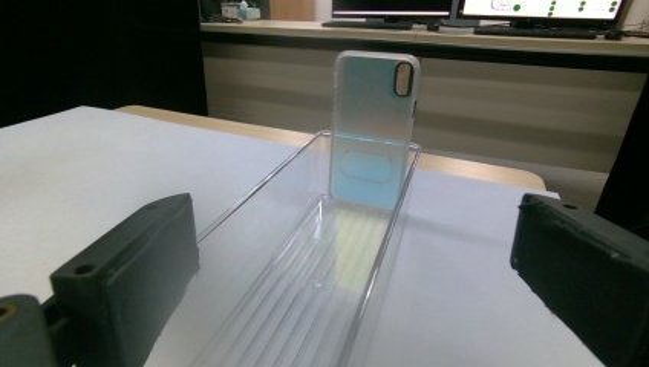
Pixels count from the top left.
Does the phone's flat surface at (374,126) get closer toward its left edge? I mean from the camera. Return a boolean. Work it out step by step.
Normal (right, down, forward): [-0.34, 0.44, -0.83]
Result: false
